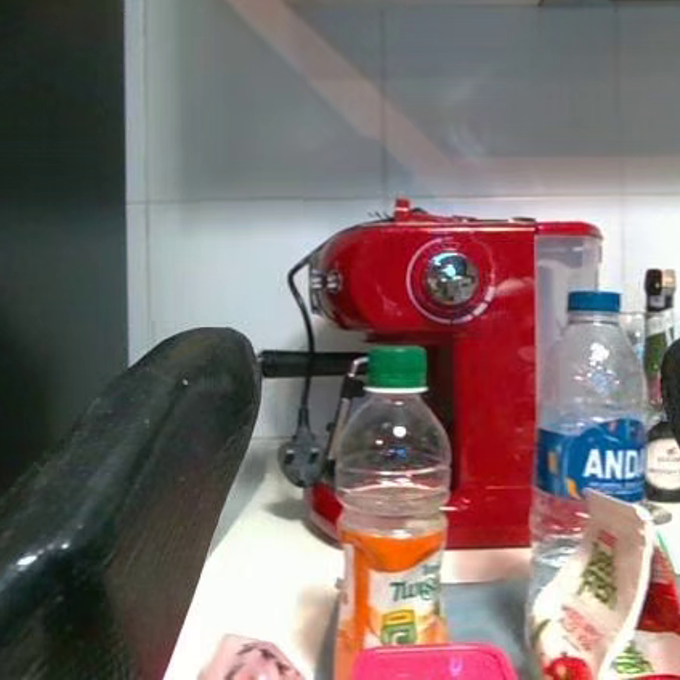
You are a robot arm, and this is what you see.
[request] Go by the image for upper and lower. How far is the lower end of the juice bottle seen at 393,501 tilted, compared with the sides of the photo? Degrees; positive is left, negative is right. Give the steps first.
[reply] Ends: lower 393,679; upper 394,346
Result: 0
